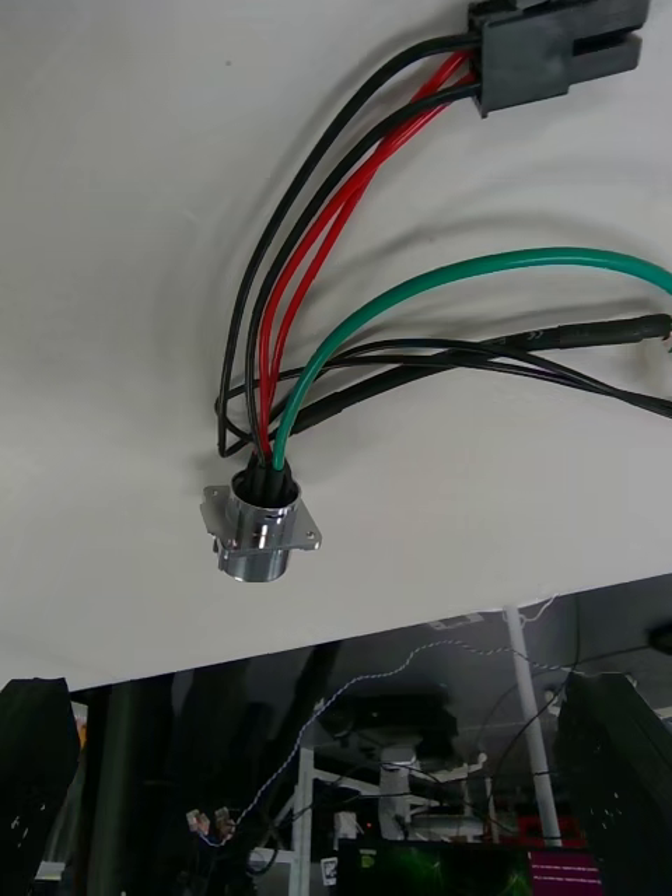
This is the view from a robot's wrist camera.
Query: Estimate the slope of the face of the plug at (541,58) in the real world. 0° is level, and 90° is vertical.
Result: 7 degrees
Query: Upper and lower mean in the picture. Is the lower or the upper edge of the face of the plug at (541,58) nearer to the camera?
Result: upper
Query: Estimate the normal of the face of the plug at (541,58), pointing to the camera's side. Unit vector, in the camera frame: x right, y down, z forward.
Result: x=0.02, y=0.67, z=-0.74
